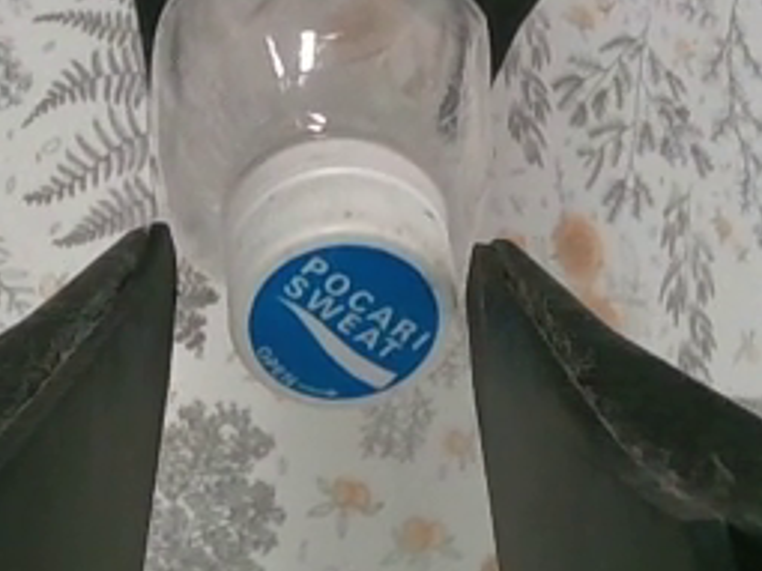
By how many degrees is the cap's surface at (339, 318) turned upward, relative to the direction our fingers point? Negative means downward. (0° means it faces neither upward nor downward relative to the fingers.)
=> 26
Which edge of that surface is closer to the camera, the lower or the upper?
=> the upper edge
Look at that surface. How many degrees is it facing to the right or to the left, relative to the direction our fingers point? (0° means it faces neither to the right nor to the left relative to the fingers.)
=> 1 deg to the right
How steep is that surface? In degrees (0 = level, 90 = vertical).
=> 48 deg
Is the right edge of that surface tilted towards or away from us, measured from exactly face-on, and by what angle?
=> 1 deg away from us
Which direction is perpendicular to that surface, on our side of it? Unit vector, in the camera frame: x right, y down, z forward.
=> [0.05, 0.53, -0.85]
